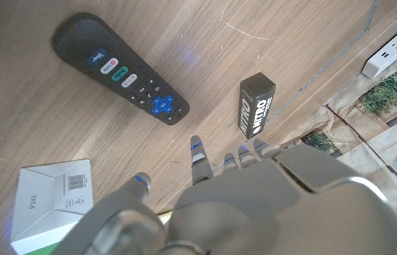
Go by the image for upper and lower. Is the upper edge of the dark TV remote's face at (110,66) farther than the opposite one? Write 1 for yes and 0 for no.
0
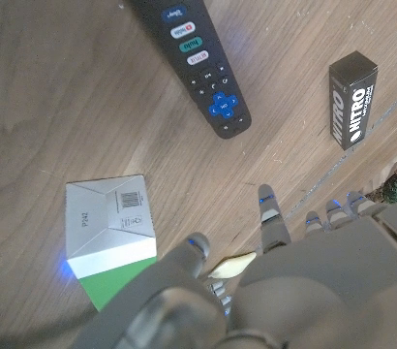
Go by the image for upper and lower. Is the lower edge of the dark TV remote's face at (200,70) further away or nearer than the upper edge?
Further away.
